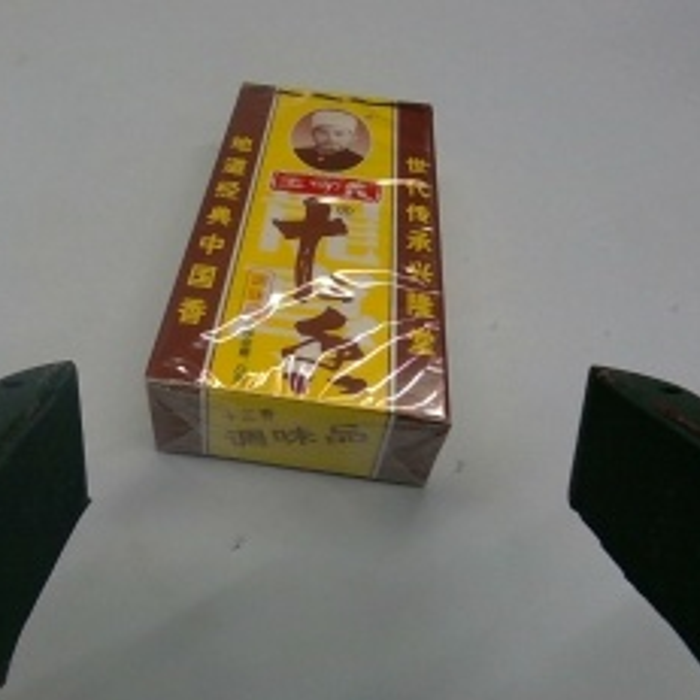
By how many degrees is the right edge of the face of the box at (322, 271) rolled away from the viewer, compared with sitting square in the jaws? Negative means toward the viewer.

4

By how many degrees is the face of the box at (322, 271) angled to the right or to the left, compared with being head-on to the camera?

11 degrees right.

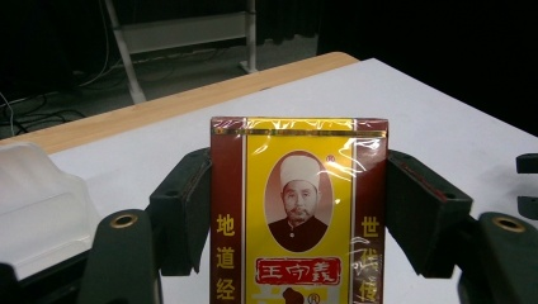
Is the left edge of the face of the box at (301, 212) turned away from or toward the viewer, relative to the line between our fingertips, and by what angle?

0 degrees.

